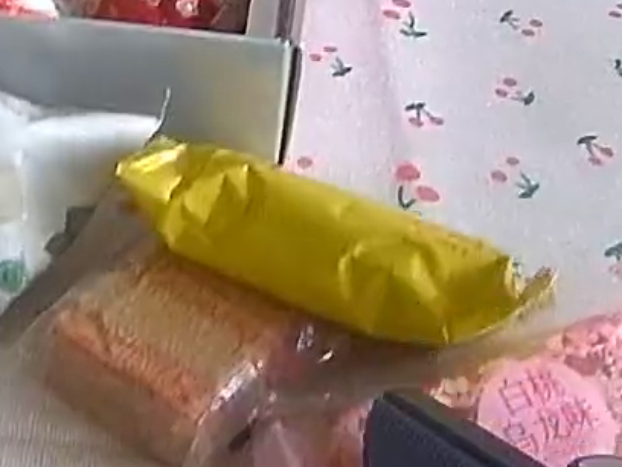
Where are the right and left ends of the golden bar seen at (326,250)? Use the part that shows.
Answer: (535,328) and (115,172)
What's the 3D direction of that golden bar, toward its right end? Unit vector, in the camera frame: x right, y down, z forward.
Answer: [0.92, 0.34, -0.22]
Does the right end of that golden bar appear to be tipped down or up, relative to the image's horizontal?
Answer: down
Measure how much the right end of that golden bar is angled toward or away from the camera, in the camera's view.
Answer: toward by 12°
